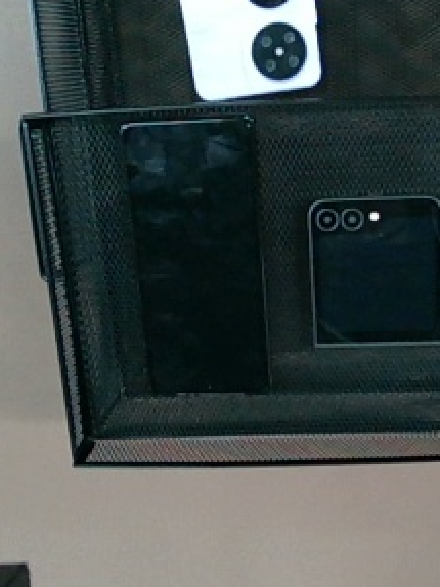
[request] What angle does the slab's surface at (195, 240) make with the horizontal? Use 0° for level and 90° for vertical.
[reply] 5°.
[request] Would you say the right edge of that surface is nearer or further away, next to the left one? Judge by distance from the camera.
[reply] Nearer.
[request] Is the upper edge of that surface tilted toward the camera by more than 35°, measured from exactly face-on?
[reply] No.
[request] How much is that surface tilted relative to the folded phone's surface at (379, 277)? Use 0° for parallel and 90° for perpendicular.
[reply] 3°.
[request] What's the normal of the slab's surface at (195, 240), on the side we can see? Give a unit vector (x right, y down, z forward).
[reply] (-0.18, 0.35, -0.92)
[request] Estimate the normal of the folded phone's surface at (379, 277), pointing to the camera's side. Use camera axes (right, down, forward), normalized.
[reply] (-0.23, 0.32, -0.92)
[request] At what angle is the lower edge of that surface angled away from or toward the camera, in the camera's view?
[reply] 17° away.
